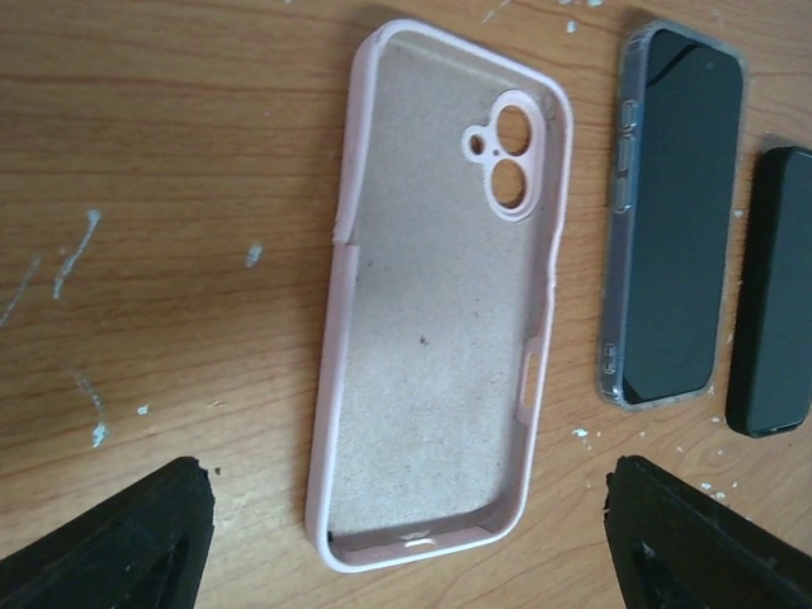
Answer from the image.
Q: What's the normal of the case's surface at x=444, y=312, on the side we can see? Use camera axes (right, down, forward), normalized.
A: x=0.52, y=0.10, z=-0.85
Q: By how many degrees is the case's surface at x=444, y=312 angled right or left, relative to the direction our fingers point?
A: right by 33 degrees
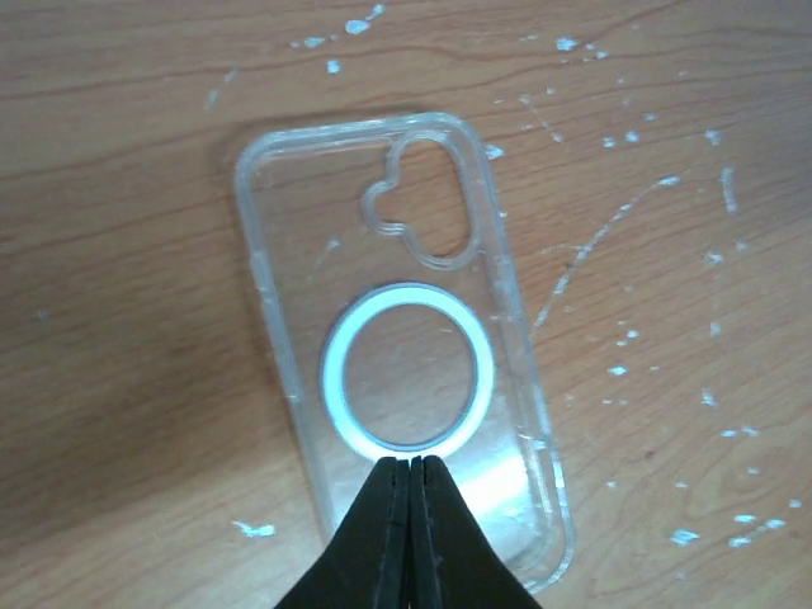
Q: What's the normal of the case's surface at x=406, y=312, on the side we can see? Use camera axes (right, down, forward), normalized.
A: x=0.36, y=-0.07, z=-0.93
